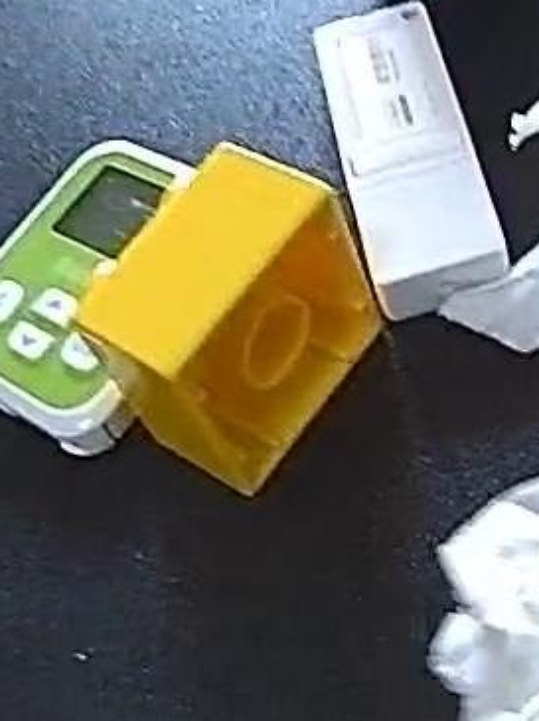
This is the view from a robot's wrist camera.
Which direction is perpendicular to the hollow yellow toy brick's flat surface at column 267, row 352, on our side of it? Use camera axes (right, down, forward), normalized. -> x=0.73, y=0.39, z=-0.56
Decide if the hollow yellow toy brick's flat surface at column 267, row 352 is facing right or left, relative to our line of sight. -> right
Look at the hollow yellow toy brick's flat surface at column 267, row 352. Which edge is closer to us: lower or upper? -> upper
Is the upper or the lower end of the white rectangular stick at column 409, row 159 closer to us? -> lower
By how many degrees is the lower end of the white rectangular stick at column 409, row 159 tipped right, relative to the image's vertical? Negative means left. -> 15
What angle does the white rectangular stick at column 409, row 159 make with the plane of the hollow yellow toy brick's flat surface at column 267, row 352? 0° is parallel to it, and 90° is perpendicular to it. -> 48°
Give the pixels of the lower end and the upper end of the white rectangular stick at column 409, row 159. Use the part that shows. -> column 451, row 308 and column 369, row 10
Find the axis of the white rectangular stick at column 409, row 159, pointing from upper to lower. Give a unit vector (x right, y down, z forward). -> x=0.14, y=0.80, z=-0.59
